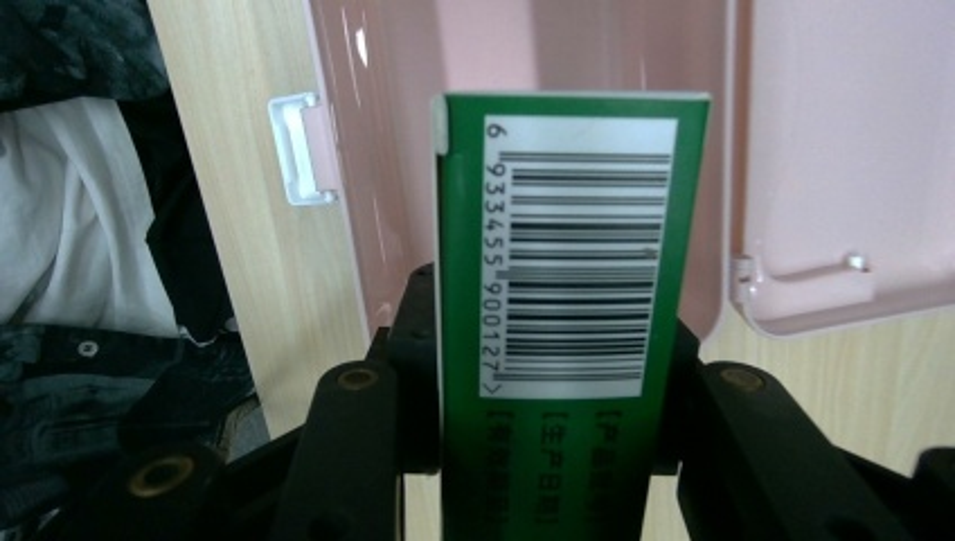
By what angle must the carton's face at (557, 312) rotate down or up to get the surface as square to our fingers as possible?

0 degrees

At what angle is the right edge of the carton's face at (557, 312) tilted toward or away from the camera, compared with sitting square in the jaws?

away by 2 degrees

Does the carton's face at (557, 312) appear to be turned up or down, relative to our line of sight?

down

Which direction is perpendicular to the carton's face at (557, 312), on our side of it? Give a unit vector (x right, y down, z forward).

(0.03, 0.31, -0.95)

